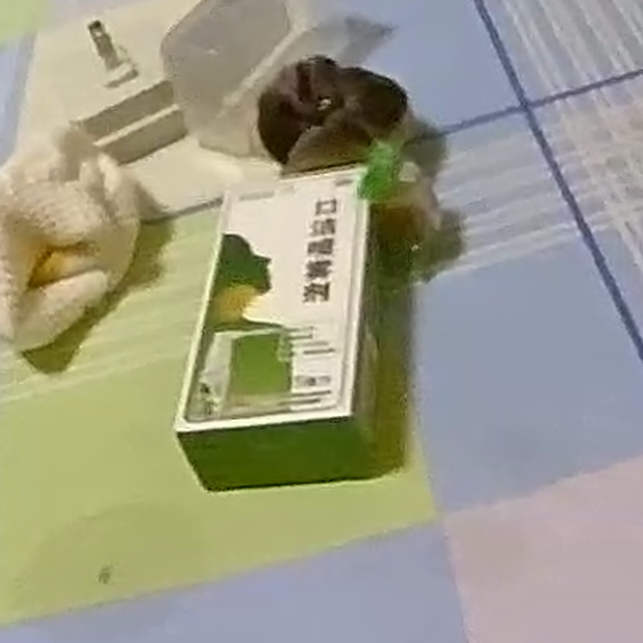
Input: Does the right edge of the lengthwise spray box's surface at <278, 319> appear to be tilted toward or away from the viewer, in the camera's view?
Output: toward the viewer
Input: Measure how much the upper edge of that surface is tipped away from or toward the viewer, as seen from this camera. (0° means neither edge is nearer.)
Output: 45 degrees away from the viewer
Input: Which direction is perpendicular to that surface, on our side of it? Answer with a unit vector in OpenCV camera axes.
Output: (-0.27, -0.67, -0.69)
